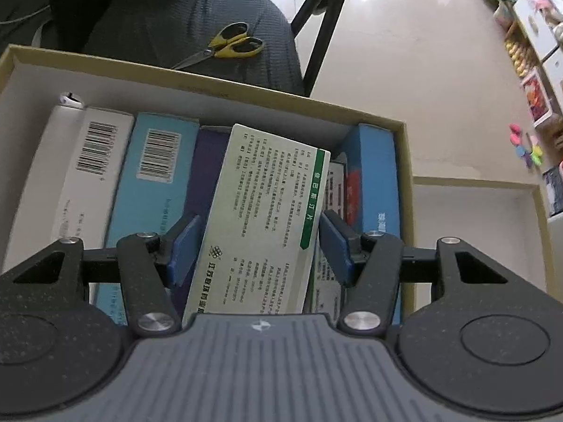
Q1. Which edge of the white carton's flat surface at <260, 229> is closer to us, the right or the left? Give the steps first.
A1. Normal (right, down, forward): (0.20, -0.11, -0.97)
Result: left

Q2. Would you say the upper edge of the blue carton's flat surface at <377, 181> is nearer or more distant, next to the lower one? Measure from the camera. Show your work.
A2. Normal (right, down, forward): (0.22, -0.27, -0.94)
Result: more distant

